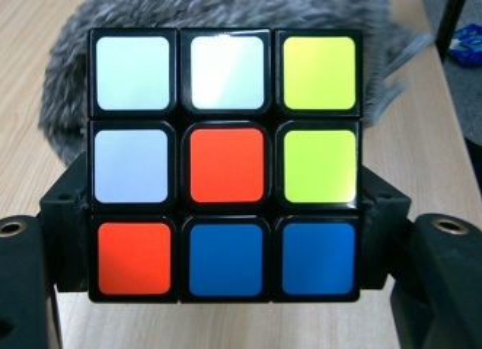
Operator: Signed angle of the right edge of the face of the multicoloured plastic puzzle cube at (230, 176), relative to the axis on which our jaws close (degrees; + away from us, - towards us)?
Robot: 0
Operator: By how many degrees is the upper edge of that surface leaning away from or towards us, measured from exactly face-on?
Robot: Towards by 4°.
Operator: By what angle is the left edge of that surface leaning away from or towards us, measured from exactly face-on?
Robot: Towards by 7°.
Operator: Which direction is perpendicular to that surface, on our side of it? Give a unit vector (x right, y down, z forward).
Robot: [0.16, 0.06, -0.99]
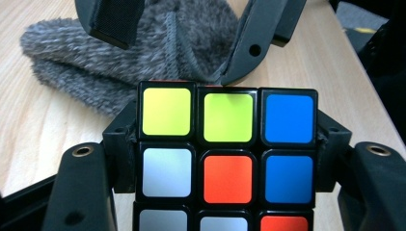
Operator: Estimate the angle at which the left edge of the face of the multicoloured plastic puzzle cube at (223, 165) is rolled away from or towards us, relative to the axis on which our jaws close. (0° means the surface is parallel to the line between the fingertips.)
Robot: Towards by 1°.
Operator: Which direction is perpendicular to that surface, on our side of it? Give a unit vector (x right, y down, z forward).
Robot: [0.02, -0.08, -1.00]
